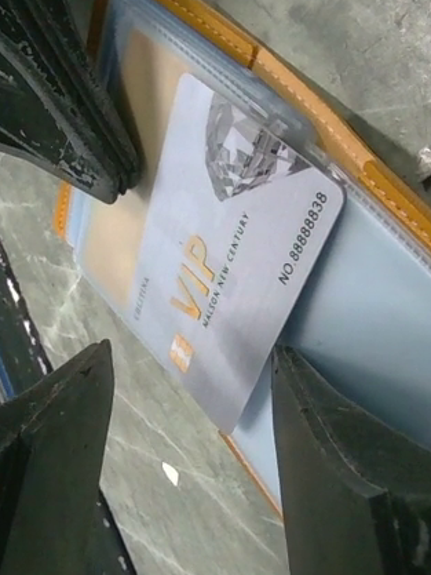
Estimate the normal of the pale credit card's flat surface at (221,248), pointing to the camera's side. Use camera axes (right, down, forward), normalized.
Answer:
(-0.73, 0.27, -0.63)
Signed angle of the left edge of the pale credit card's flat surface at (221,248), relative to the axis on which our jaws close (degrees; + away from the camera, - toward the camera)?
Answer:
47
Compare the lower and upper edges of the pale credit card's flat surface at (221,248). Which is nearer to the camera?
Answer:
The upper edge.
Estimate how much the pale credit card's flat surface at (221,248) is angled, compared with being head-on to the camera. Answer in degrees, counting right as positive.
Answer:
-48
